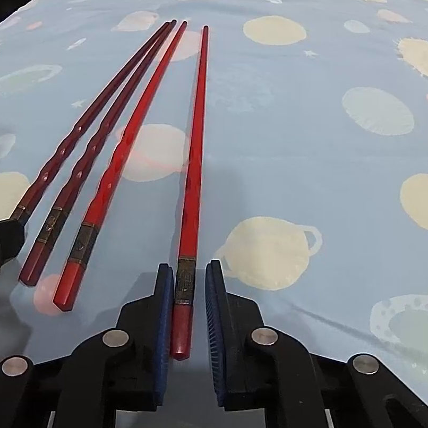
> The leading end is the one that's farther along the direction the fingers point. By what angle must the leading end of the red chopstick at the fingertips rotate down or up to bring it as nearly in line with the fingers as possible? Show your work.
Ends: upper <206, 26>; lower <178, 359>
Axis, lower to upper (right, down, forward): x=0.03, y=-0.83, z=0.56
Fingers: x=-0.07, y=-0.31, z=0.95
Result: Turn it down by 38°
